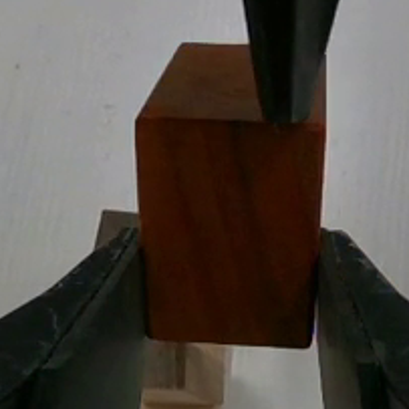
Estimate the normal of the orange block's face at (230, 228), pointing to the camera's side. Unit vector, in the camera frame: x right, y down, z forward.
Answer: (-0.16, 0.45, -0.88)
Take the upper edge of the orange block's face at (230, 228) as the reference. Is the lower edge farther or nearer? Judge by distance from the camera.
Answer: farther
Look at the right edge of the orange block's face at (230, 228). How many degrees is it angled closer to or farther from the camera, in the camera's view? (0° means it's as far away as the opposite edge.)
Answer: closer by 9 deg
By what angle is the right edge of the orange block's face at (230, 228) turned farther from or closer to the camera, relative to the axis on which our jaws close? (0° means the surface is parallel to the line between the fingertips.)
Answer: closer by 6 deg
